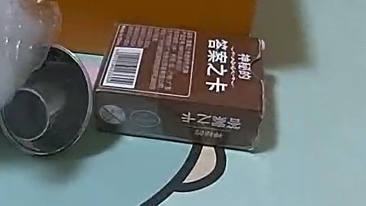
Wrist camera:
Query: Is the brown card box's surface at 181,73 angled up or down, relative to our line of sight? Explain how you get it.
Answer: Normal (right, down, forward): [0.08, -0.70, -0.71]
Result: up
